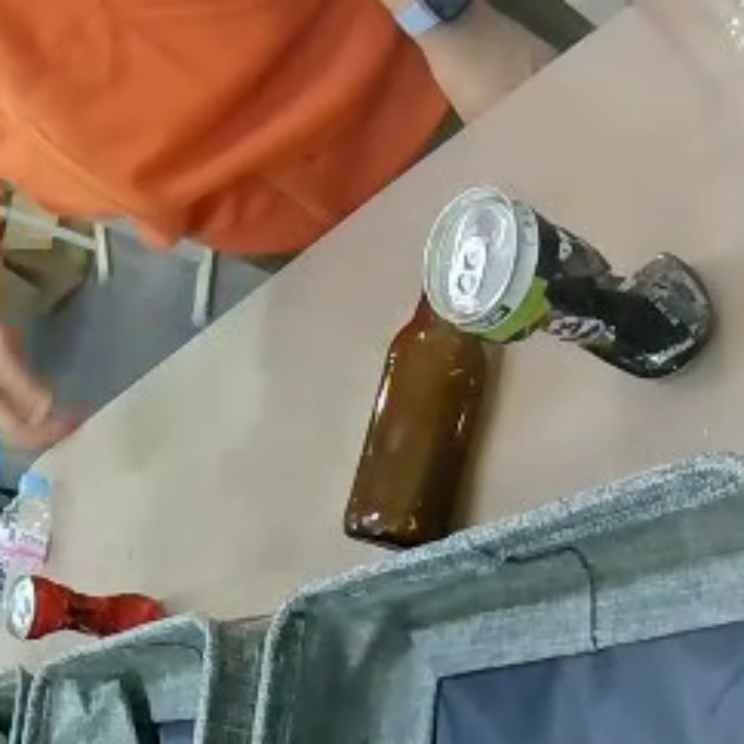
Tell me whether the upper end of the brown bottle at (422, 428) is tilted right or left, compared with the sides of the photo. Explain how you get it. Ends: upper (453, 307); lower (390, 548)
Result: right
